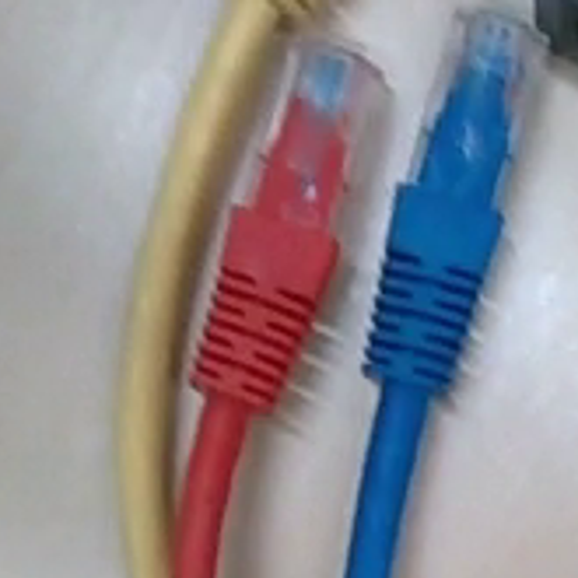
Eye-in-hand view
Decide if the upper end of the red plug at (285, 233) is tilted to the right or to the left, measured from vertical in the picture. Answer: to the right
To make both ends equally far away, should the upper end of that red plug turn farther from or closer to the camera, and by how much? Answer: turn it 14 degrees closer to the camera
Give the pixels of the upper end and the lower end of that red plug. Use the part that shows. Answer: (344, 48) and (230, 404)
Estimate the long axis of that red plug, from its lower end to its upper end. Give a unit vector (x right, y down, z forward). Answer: (0.33, -0.92, 0.21)
